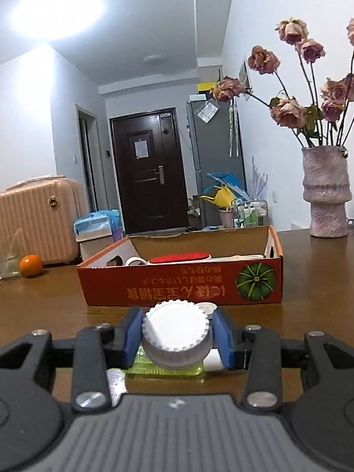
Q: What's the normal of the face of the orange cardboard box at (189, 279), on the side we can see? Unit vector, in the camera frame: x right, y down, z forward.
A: [-0.22, 0.29, -0.93]
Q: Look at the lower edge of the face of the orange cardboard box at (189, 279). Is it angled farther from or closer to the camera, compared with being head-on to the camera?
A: farther
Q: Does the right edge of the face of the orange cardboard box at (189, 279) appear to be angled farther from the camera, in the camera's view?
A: no
